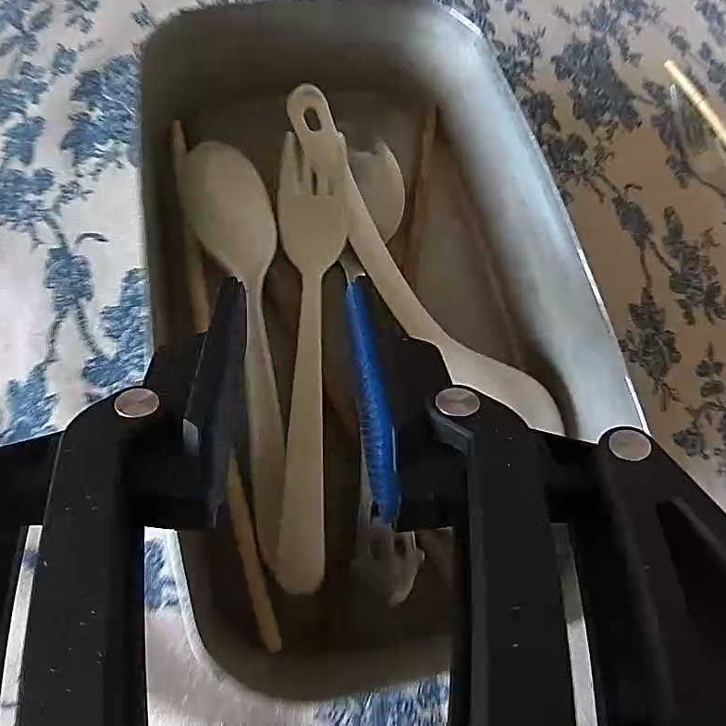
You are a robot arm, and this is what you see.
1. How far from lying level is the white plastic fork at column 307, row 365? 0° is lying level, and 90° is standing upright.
1°
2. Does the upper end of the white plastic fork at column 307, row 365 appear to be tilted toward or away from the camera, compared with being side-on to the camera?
Away from the camera
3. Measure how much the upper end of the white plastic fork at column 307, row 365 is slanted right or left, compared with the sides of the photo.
Right by 1°
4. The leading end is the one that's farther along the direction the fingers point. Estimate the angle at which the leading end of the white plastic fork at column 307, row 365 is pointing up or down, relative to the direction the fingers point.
Up by 41°
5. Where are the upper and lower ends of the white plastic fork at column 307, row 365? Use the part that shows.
column 312, row 132 and column 301, row 593
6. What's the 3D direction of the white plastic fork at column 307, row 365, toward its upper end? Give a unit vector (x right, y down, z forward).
x=-0.02, y=-0.97, z=0.22
